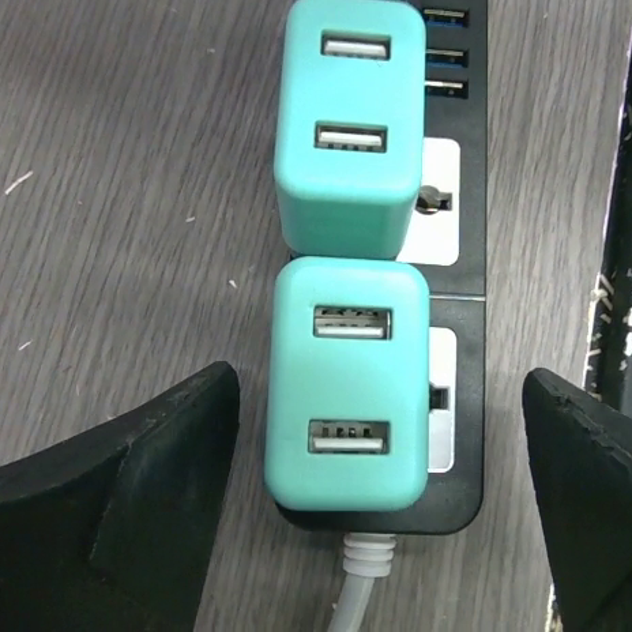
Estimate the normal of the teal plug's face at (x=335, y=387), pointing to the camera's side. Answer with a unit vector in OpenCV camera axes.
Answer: x=-0.03, y=-0.19, z=-0.98
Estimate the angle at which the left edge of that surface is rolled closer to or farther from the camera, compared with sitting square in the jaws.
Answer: 5° closer
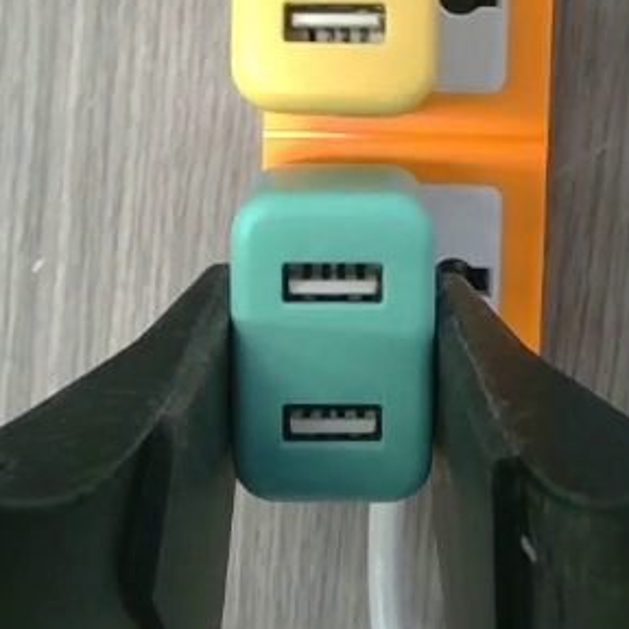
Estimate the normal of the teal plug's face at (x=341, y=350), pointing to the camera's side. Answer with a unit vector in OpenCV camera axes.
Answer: x=-0.03, y=0.24, z=-0.97
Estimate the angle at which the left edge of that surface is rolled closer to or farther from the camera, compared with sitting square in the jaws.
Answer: 0°
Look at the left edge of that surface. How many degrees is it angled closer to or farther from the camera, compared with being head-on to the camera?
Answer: 0°
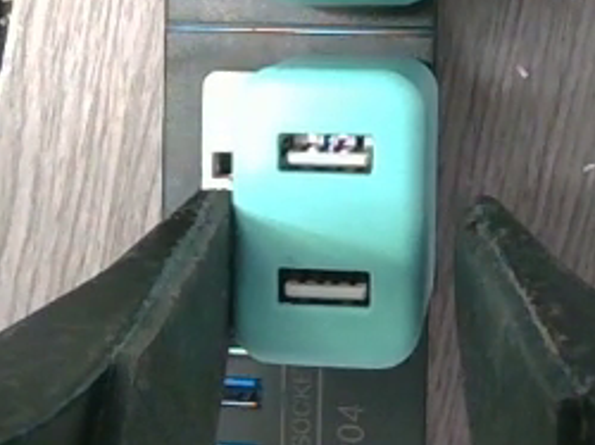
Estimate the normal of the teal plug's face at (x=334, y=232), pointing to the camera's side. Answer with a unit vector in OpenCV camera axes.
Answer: x=-0.16, y=0.20, z=-0.97
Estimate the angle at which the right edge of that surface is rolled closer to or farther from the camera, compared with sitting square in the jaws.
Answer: 6° closer
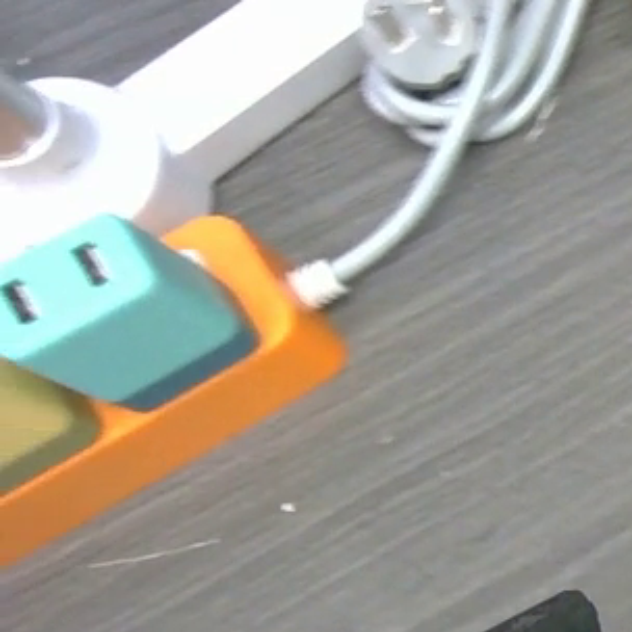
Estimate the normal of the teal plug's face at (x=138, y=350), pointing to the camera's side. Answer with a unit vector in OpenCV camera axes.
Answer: x=0.35, y=0.75, z=-0.56
